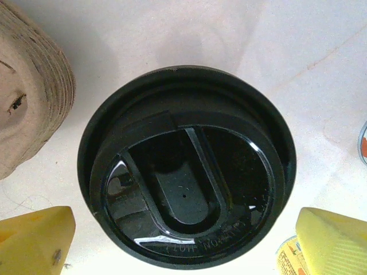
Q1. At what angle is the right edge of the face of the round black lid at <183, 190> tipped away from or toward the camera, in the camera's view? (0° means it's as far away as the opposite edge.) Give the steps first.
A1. Normal (right, down, forward): (0.01, 0.41, -0.91)
Result: away by 1 degree

